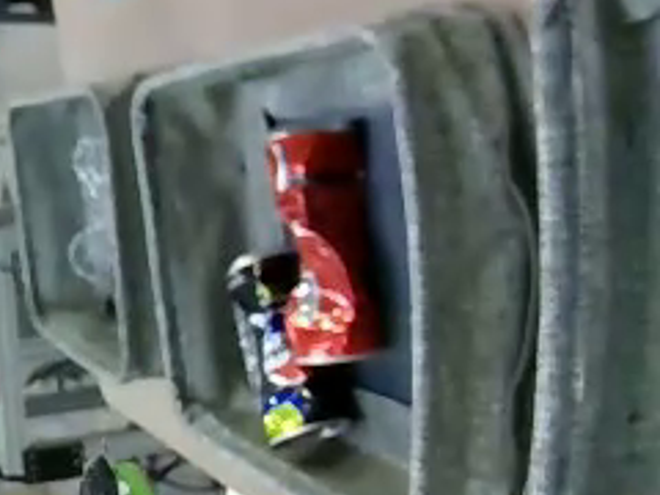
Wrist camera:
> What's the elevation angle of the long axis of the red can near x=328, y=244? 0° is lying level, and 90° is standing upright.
0°
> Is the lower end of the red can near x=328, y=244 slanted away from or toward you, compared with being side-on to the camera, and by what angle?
1° toward
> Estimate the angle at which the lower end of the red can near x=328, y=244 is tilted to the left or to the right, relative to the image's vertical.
6° right
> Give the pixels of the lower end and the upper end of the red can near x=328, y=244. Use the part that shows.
x=337, y=362 and x=314, y=127
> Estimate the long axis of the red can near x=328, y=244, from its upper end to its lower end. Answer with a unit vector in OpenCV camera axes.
x=0.10, y=0.99, z=-0.02
